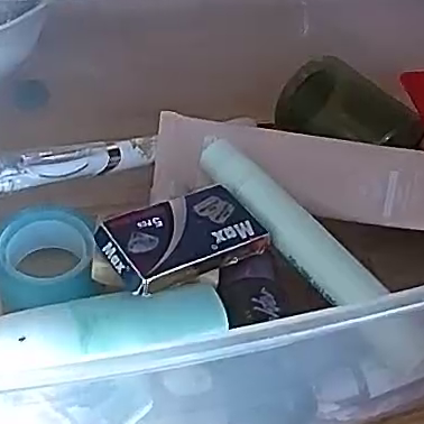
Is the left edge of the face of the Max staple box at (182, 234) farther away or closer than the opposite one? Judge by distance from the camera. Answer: closer
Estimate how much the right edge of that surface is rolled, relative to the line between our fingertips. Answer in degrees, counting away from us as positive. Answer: 12
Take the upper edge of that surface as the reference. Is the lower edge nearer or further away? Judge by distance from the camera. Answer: nearer
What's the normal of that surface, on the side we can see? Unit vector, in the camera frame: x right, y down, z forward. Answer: (0.19, -0.71, -0.67)
